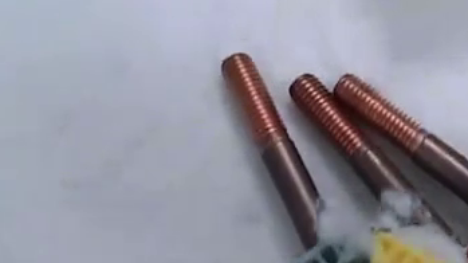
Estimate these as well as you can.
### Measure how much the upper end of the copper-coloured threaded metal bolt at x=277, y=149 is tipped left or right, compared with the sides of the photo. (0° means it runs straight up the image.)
Left by 24°.

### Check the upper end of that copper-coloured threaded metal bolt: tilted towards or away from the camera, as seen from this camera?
Away.

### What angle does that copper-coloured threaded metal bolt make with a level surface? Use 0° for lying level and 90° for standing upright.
1°.

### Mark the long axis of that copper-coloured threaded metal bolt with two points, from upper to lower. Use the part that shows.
x=234, y=54 and x=319, y=243

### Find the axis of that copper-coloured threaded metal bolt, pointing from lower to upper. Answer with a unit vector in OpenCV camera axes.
[-0.36, -0.87, 0.34]

